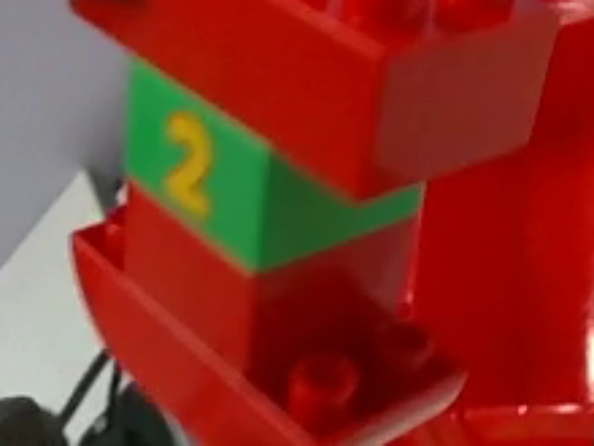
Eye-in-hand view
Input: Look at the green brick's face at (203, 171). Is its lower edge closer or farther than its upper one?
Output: Farther
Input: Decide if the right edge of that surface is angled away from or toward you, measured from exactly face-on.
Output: Toward
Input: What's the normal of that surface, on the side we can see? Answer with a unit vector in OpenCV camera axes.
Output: (-0.75, 0.26, -0.60)
